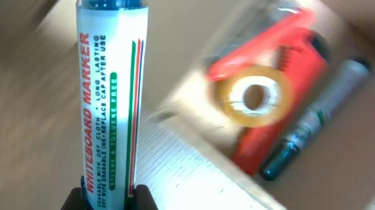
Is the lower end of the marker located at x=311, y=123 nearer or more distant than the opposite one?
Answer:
Nearer
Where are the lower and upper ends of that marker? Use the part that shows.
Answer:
x=263, y=178 and x=366, y=60
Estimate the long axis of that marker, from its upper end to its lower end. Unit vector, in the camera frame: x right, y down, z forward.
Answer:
[-0.62, 0.77, -0.14]
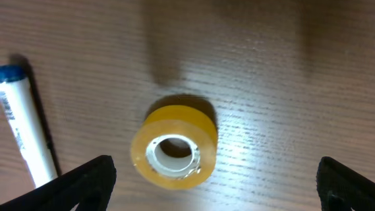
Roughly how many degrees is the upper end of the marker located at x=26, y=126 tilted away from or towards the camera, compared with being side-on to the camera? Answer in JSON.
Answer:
{"direction": "towards", "degrees": 29}
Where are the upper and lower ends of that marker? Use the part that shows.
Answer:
x=6, y=65 and x=46, y=183
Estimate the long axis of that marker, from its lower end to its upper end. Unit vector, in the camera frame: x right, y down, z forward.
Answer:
[0.03, -0.88, -0.47]
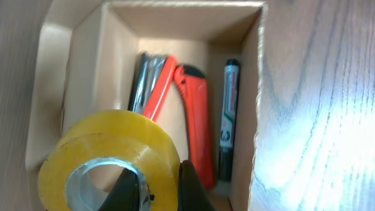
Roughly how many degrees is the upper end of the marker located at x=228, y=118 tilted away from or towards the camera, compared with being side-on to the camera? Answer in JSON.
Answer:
{"direction": "towards", "degrees": 3}
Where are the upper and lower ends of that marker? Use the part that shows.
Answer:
x=232, y=59 and x=224, y=180
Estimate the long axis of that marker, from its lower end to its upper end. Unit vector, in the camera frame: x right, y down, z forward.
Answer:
[0.07, -1.00, -0.01]
